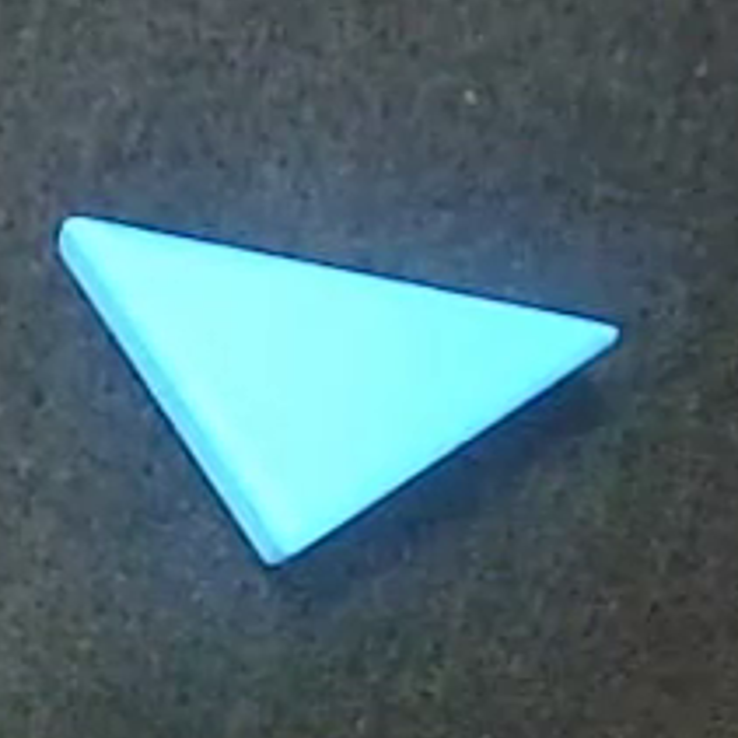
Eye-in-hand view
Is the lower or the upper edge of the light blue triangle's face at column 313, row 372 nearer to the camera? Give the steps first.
Normal (right, down, forward): x=0.27, y=-0.23, z=-0.94
Result: lower

